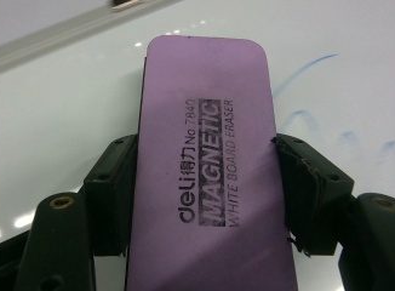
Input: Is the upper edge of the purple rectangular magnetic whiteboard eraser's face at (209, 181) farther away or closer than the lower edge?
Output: farther away
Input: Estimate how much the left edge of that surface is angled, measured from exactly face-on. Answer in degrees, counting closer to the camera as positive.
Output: 9
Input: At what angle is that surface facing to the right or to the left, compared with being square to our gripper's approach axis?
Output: right by 4°
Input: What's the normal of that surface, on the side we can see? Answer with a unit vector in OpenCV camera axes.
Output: x=0.11, y=-0.37, z=-0.92
